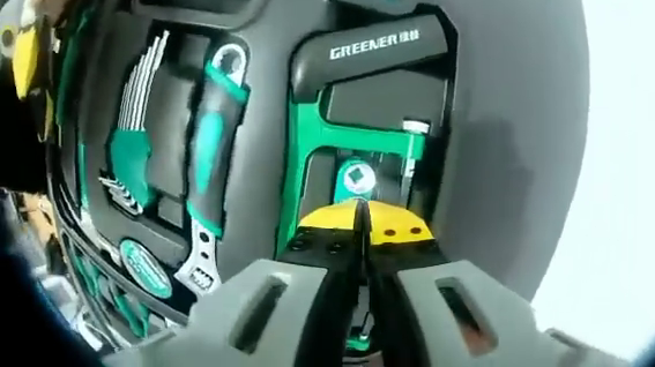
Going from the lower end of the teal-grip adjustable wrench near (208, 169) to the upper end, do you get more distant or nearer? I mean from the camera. Nearer.
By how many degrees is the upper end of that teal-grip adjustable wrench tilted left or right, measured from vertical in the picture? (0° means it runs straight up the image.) 7° right.
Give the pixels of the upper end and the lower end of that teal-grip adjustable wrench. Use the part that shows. (237, 45) and (207, 296)
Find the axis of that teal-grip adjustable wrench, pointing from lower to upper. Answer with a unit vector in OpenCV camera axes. [0.22, -0.94, -0.26]
